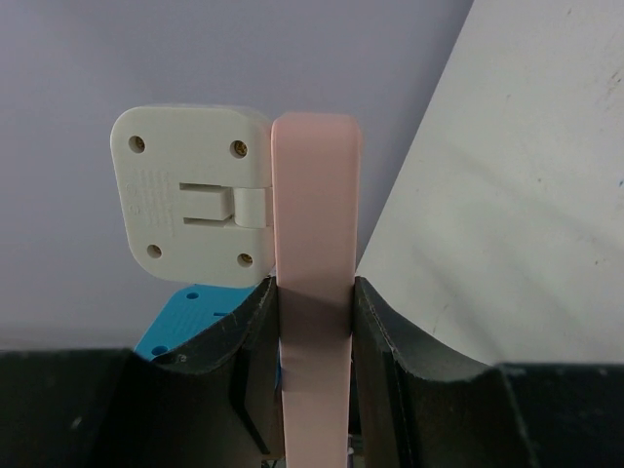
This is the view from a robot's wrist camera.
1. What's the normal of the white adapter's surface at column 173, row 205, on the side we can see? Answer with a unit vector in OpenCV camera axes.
x=-0.17, y=0.35, z=-0.92
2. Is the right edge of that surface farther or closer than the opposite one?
closer
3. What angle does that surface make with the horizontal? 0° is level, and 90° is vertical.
70°
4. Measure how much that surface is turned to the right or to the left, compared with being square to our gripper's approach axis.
left by 10°
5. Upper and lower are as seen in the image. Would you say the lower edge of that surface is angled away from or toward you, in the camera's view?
away
